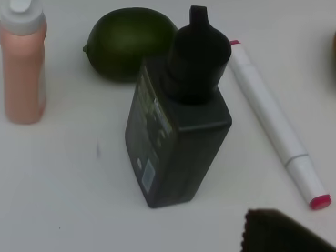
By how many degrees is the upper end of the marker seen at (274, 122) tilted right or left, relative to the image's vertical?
Left by 30 deg
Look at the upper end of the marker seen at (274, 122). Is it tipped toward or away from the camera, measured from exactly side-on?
Away
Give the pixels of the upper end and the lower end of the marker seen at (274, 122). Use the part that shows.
(228, 43) and (324, 207)
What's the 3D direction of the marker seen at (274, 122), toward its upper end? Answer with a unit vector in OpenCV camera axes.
(-0.34, -0.81, 0.47)
